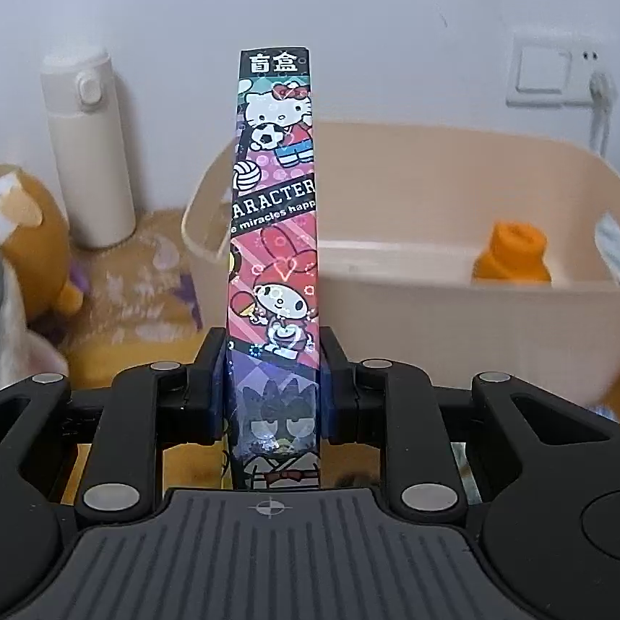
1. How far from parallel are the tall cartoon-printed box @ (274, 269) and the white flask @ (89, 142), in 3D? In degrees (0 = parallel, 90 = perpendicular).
60°
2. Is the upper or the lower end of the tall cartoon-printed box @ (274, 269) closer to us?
the lower end
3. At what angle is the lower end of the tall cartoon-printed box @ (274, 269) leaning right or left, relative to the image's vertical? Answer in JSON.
{"direction": "right", "degrees": 1}
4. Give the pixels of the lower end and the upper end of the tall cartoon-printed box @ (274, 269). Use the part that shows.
(276, 490) and (272, 47)
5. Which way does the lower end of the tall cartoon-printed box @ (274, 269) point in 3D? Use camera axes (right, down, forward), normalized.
[0.03, 0.95, -0.30]
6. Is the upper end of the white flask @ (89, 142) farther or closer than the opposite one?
closer
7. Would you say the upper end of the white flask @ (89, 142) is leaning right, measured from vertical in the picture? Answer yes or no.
no
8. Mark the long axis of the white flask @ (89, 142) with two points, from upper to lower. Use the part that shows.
(73, 37) and (110, 247)
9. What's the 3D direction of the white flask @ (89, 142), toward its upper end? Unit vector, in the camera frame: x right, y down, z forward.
[0.03, -0.74, -0.68]
